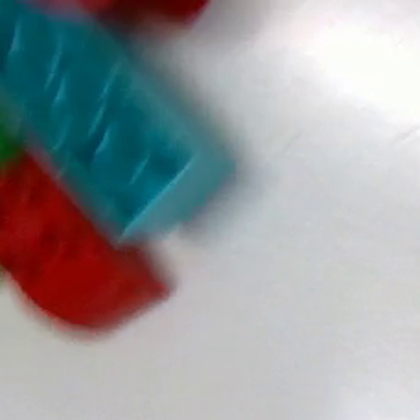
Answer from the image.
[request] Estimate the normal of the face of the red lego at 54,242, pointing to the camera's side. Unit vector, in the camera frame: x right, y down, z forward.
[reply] [-0.46, 0.09, -0.88]
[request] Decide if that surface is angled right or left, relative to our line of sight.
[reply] Left.
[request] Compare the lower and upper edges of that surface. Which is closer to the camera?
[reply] Upper.
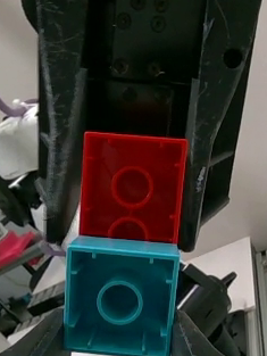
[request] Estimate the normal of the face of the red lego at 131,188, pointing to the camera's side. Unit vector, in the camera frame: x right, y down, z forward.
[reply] [-0.08, 0.03, -1.00]
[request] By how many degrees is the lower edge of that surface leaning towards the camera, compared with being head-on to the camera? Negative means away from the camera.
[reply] -3
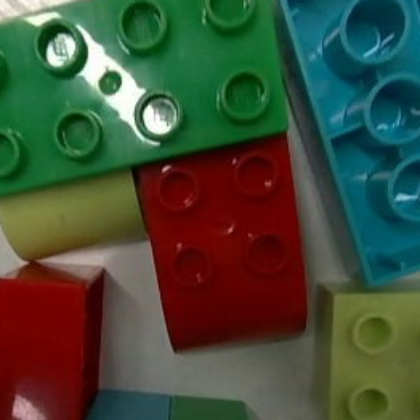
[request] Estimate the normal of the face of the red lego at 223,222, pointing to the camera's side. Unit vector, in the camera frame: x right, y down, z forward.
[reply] [0.03, 0.11, -0.99]
